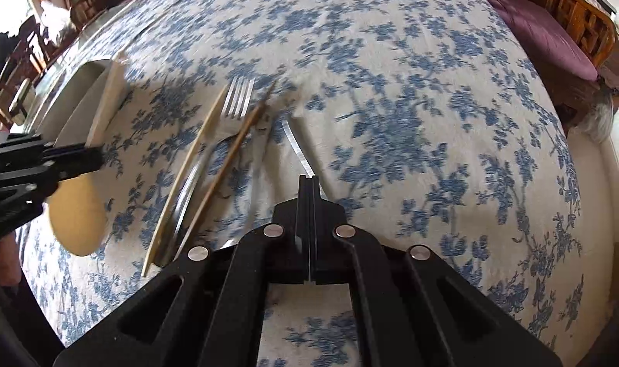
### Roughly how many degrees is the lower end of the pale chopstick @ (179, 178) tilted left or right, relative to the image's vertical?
24 degrees left.

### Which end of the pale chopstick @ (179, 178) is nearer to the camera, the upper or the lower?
Lower.

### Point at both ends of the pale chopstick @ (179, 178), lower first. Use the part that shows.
(143, 277) and (229, 84)

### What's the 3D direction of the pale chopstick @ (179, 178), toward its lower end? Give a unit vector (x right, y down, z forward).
(-0.20, 0.90, -0.39)

